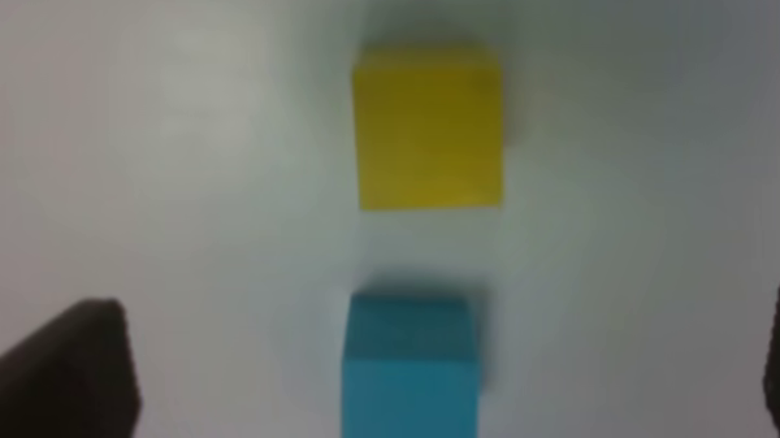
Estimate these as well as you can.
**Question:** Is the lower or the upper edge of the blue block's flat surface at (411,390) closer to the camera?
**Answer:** upper

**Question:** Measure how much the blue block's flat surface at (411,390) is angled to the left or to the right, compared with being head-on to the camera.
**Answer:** 3 degrees right

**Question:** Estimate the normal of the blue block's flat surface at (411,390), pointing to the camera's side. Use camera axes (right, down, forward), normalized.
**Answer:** [0.02, 0.33, -0.94]

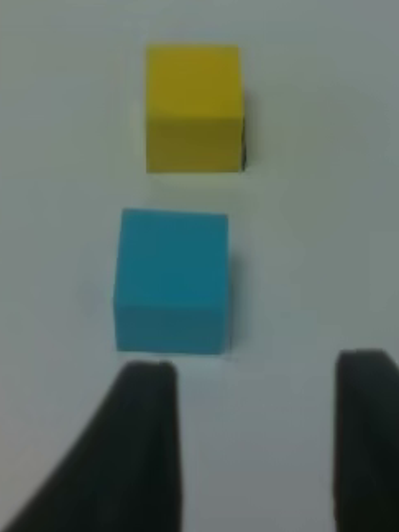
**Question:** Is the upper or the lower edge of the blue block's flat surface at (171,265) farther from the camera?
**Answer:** upper

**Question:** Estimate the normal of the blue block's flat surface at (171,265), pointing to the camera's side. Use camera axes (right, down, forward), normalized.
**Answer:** [0.05, -0.48, -0.87]

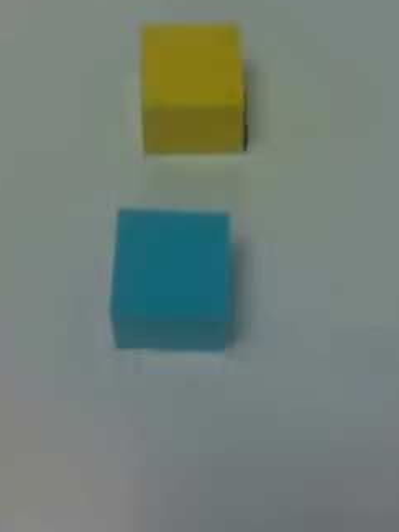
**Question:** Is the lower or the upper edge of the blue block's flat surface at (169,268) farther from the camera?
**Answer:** upper

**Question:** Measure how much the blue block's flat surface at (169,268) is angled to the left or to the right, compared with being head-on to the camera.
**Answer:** 1 degree right

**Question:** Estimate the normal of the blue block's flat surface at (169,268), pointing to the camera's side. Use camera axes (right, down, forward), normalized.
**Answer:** [0.04, -0.36, -0.93]

